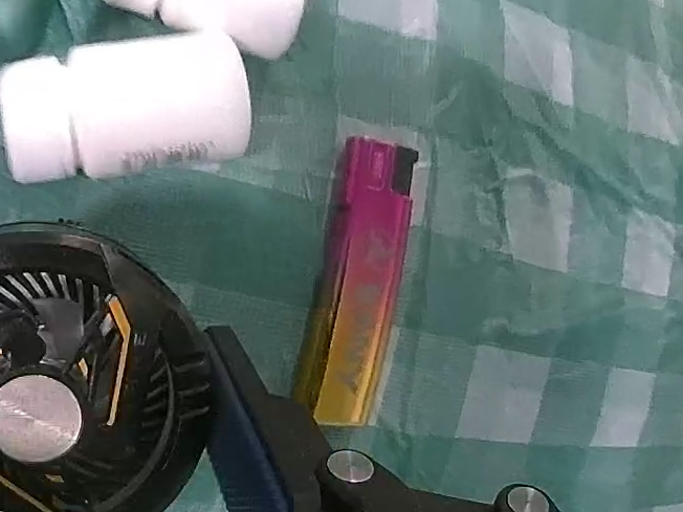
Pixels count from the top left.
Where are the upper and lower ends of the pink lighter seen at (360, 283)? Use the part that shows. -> (382, 138) and (327, 425)
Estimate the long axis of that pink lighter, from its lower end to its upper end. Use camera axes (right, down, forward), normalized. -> x=0.17, y=-0.99, z=0.02
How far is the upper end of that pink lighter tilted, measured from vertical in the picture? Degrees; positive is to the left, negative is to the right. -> -11
